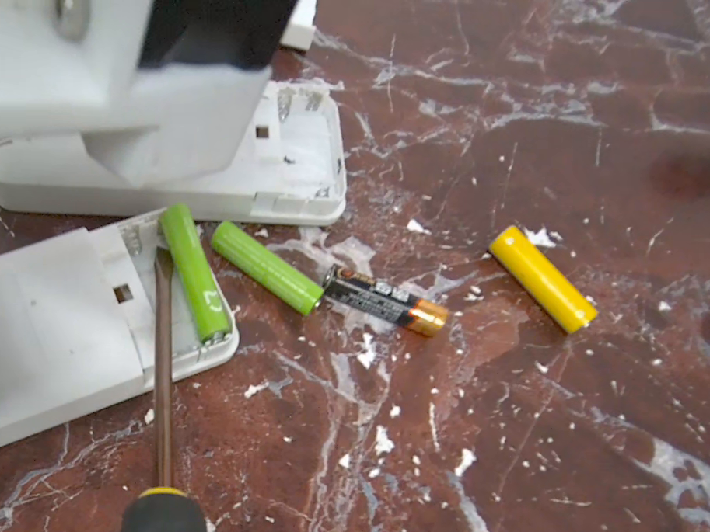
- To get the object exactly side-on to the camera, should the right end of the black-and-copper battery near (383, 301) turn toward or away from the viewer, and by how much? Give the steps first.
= Ends: right (444, 325); left (324, 278)
Axis, left to right (right, down, forward): x=0.91, y=0.38, z=0.13
Result: Turn it 11° toward the viewer.
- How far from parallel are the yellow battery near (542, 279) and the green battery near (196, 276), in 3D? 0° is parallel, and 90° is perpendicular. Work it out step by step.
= Ends: lower (584, 326); upper (501, 234)
Axis, upper to lower (right, down, forward): x=0.64, y=0.72, z=-0.26
Other ends: upper (172, 206); lower (218, 341)
Other axis, lower to upper: x=-0.41, y=-0.82, z=0.40
Result: 17°.
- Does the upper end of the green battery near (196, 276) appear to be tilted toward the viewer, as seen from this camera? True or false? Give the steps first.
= Ends: upper (172, 206); lower (218, 341)
Axis, lower to upper (right, down, forward): x=-0.41, y=-0.82, z=0.40
Result: False.
